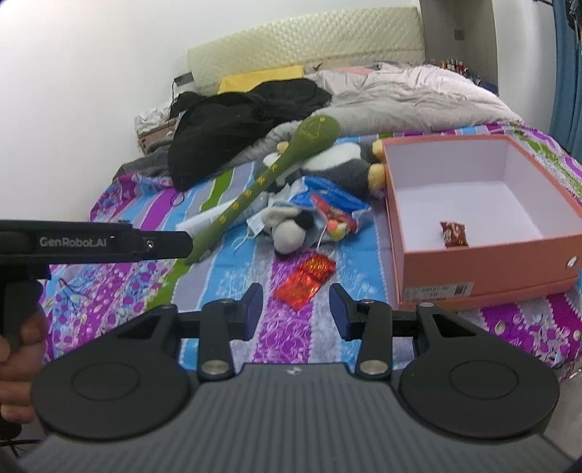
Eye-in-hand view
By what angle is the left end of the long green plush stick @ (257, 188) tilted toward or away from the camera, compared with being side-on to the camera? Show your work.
Ends: left (185, 262); right (333, 117)
Axis, right to left (right, down, forward): x=-0.70, y=0.71, z=-0.05
Result: 6 degrees toward.

